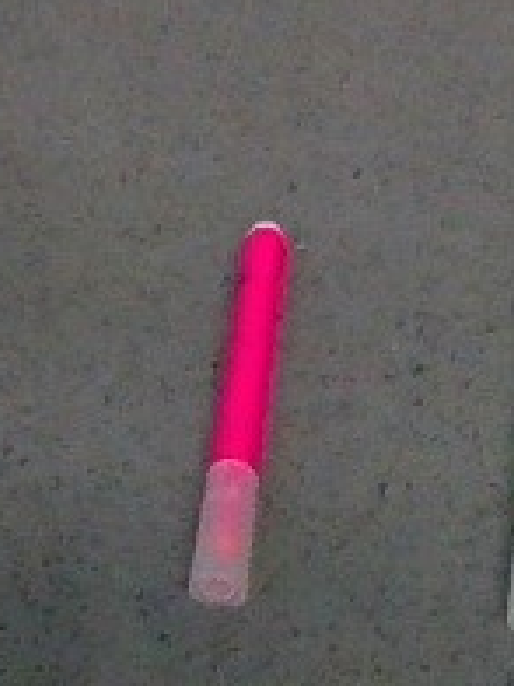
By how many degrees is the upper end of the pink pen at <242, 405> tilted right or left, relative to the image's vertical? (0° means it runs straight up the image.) 8° right
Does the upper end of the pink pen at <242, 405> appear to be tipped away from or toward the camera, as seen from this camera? away
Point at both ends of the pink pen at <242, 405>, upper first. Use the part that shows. <268, 221> and <214, 604>
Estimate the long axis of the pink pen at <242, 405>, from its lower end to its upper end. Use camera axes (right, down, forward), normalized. x=0.12, y=-0.80, z=0.59
